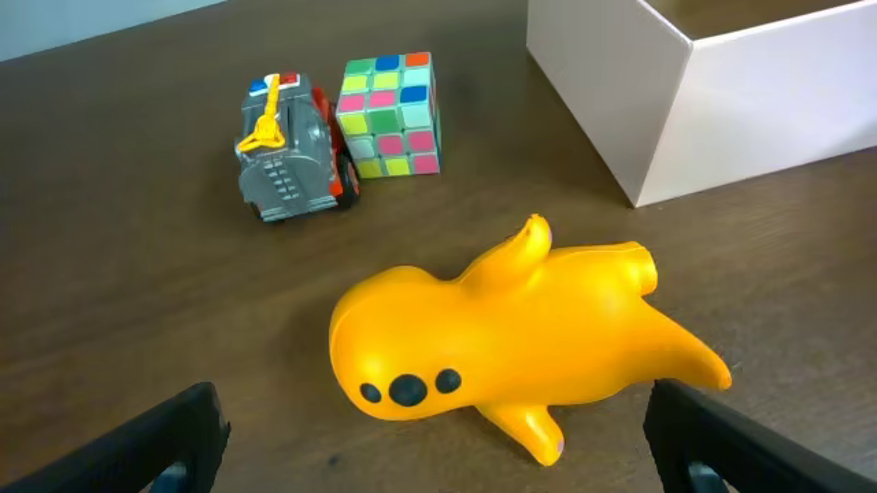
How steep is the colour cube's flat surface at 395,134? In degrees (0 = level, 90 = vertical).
87°
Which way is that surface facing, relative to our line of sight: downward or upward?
down
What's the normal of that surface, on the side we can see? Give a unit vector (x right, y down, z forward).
(0.04, 0.83, -0.55)
